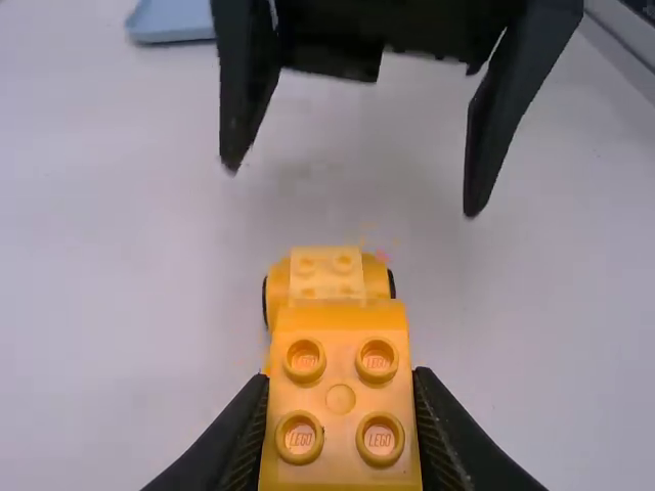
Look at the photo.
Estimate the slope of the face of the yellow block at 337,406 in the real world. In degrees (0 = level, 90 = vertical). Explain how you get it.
Normal (right, down, forward): [-0.05, -0.62, -0.78]
Up: [-0.05, -0.63, -0.77]
Result: 1°
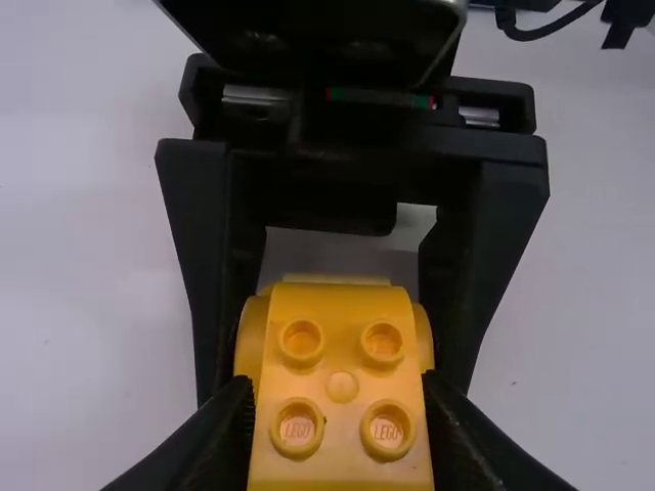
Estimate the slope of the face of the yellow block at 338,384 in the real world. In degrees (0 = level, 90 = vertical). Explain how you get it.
Normal (right, down, forward): [0.04, -0.51, -0.86]
Up: [0.05, -0.62, -0.78]
Result: 7°
